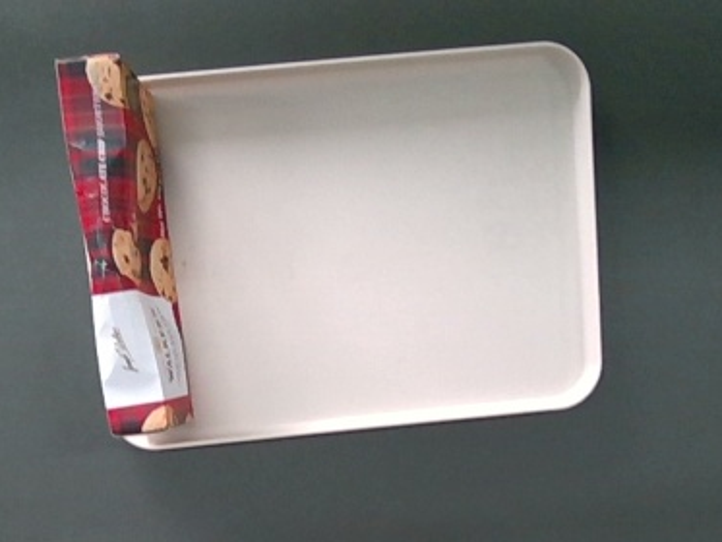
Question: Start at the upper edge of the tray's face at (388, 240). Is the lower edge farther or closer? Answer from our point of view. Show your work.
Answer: Normal (right, down, forward): (0.10, -0.11, -0.99)
Result: closer

